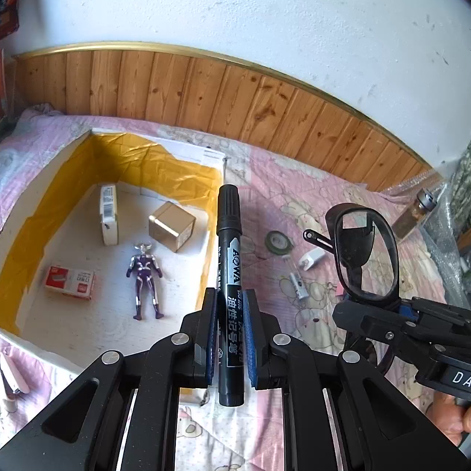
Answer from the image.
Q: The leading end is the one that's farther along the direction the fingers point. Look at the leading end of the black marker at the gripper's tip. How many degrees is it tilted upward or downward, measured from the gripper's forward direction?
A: 50 degrees up
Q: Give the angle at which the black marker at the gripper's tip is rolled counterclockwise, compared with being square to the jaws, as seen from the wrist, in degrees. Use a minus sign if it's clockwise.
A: 1
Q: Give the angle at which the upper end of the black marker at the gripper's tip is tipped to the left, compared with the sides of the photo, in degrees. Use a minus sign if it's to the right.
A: 1
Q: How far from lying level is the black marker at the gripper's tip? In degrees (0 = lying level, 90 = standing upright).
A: 13 degrees
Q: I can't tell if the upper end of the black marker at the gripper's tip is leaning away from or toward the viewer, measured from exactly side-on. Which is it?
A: away
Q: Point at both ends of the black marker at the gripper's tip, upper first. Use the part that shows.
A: 228,184 and 231,406
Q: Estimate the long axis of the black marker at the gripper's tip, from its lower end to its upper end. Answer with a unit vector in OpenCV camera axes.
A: (-0.03, -0.91, 0.42)
